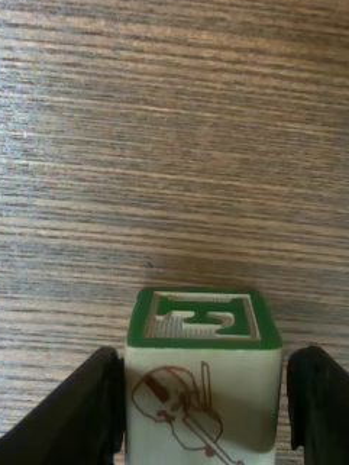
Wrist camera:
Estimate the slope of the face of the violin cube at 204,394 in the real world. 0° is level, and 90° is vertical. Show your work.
Normal (right, down, forward): (-0.04, 0.21, -0.98)
Up: (-0.05, 0.24, -0.97)
Result: 2 degrees.
